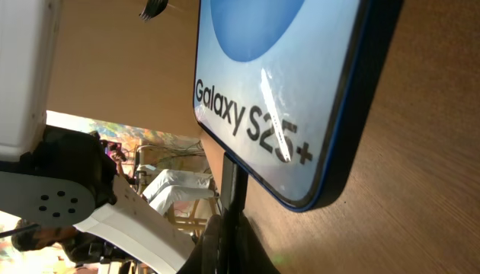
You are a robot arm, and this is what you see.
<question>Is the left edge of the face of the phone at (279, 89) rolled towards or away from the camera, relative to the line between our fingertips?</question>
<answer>Away</answer>
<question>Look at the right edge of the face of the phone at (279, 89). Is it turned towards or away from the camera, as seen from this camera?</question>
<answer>Towards</answer>
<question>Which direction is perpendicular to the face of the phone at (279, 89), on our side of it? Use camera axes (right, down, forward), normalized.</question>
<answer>x=-0.83, y=0.05, z=-0.55</answer>
